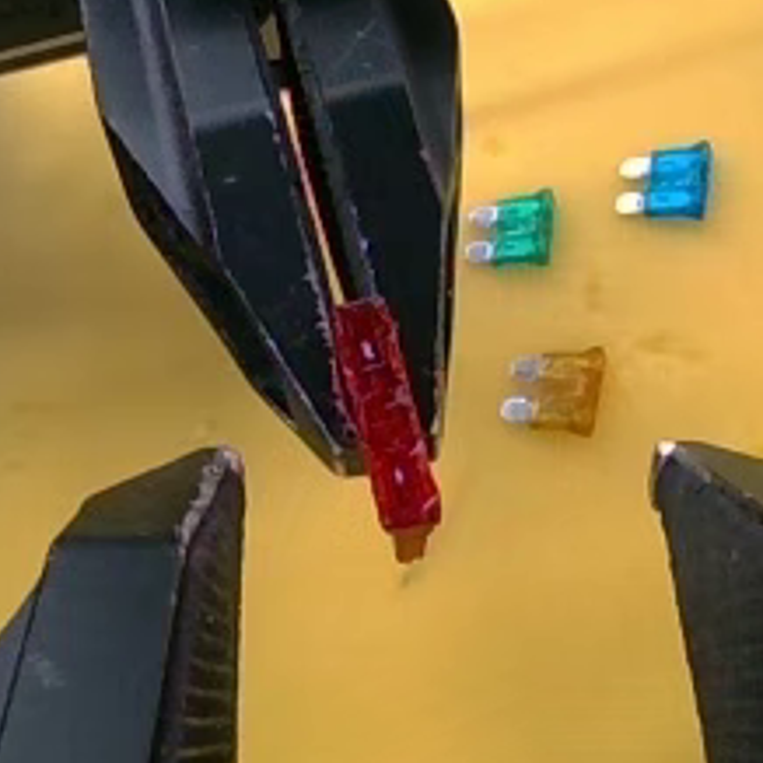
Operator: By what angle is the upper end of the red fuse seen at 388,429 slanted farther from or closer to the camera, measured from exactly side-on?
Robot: 13 degrees farther
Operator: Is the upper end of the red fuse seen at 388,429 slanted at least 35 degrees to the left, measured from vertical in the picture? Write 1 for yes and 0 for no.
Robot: 0
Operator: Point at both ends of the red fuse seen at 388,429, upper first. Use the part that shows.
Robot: 354,302 and 423,558
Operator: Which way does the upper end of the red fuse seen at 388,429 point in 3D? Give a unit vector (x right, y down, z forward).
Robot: [-0.25, -0.93, 0.26]
